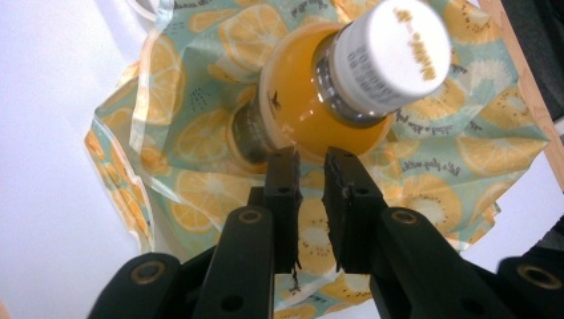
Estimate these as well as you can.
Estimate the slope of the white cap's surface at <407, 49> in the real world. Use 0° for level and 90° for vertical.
5 degrees
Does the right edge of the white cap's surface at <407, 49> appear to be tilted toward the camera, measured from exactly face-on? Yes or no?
no
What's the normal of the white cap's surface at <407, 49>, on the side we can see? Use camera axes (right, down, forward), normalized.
(0.23, -0.05, -0.97)
